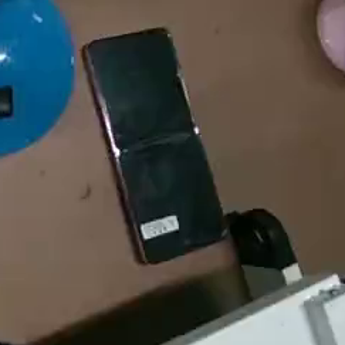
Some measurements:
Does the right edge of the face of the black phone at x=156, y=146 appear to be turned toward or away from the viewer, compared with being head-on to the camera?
Away
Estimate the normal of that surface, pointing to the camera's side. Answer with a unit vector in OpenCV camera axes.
[0.56, -0.07, -0.83]
